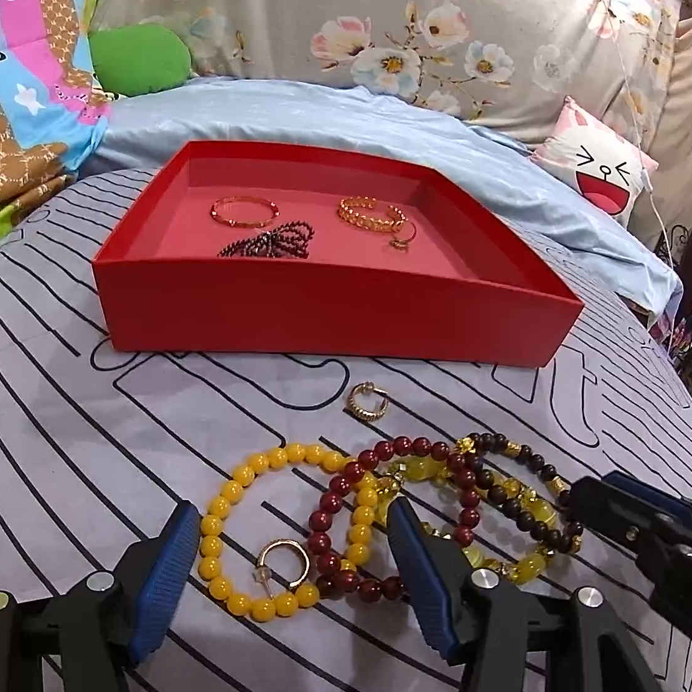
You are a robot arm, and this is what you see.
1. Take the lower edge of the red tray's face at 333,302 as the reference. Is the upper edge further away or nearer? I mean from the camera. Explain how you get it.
Normal (right, down, forward): x=0.16, y=0.70, z=-0.70
Result: nearer
